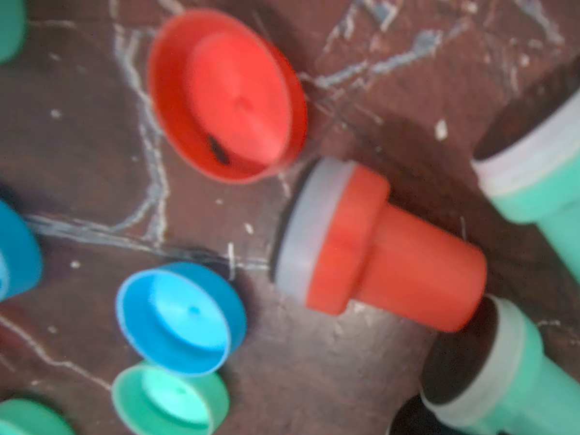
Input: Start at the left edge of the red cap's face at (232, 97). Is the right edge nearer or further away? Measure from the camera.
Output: Nearer.
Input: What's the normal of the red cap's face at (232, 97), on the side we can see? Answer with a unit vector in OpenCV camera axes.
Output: [-0.51, 0.27, -0.81]
